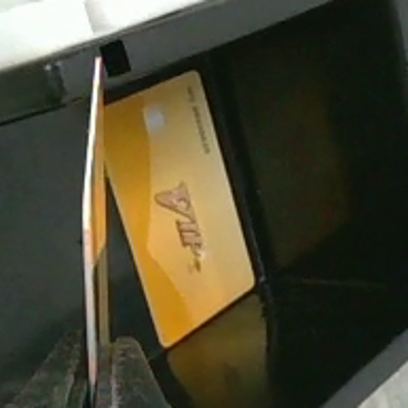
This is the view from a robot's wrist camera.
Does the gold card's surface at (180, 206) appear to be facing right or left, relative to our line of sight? Right
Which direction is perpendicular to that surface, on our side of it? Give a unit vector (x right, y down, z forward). x=0.72, y=-0.03, z=-0.70
